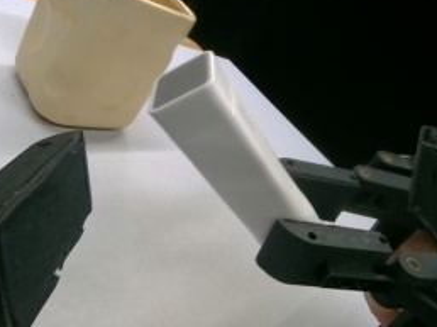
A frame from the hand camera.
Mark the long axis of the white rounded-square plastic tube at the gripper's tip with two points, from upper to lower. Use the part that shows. (168, 72) and (295, 238)
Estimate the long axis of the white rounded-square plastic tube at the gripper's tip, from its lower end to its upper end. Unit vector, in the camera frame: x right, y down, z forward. (-0.50, -0.62, -0.60)
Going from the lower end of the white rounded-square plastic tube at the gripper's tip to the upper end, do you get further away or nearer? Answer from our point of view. nearer
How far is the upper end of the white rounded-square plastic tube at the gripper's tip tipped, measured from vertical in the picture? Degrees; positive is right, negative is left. -37
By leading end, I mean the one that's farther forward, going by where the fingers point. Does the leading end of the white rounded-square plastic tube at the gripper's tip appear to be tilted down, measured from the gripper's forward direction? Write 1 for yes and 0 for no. 1
